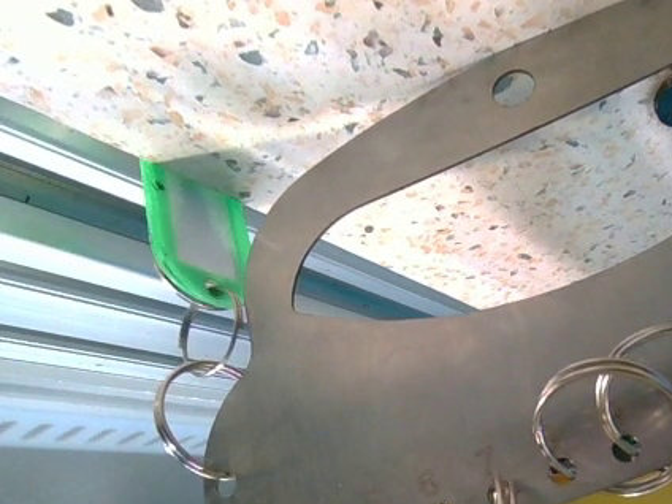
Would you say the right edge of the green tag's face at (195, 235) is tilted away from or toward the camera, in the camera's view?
Away
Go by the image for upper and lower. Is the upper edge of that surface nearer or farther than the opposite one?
Farther
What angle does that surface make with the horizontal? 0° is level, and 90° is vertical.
73°
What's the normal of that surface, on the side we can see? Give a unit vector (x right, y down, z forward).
x=0.75, y=-0.17, z=-0.64
